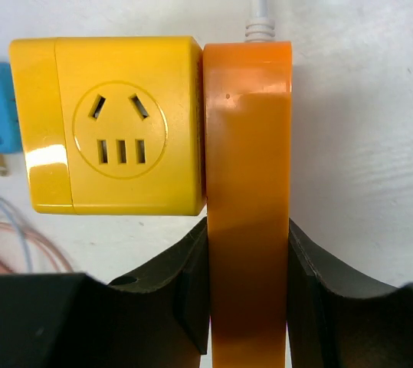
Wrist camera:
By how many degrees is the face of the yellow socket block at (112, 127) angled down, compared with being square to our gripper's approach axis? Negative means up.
-39
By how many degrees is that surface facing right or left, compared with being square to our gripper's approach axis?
left by 1°
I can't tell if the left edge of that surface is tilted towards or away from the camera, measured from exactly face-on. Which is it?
away
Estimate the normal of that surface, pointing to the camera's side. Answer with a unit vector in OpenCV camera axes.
x=-0.16, y=0.18, z=-0.97
